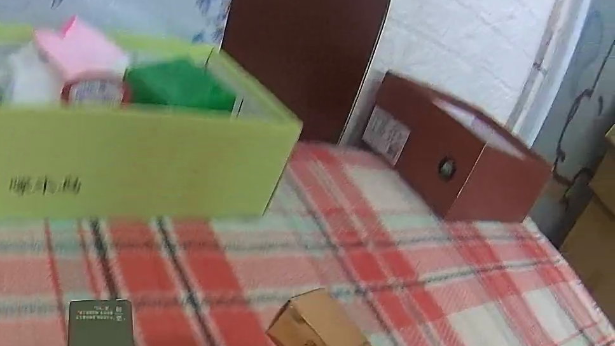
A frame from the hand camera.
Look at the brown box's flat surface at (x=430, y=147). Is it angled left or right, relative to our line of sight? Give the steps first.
Normal (right, down, forward): x=-0.74, y=-0.04, z=-0.67
Result: Left
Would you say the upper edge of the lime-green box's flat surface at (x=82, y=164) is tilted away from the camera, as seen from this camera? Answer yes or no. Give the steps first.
Normal (right, down, forward): x=0.51, y=0.60, z=-0.62
Result: No
